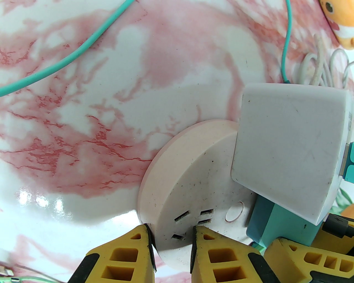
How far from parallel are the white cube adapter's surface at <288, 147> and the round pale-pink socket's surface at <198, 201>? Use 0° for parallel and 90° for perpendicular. 84°.
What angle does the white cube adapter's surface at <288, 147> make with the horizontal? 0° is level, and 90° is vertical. 85°.
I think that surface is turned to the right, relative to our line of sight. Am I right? Nope.
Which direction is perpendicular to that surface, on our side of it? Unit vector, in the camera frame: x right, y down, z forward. [-0.85, 0.05, -0.52]
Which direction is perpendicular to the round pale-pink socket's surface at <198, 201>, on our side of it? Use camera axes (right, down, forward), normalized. [0.43, 0.24, -0.87]
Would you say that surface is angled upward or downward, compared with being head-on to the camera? Down.
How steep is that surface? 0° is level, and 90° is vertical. 1°.
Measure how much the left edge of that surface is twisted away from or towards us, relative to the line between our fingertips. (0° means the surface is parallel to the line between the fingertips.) Towards by 21°.
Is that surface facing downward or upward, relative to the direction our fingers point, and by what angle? Up by 12°.
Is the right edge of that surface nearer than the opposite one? Nope.
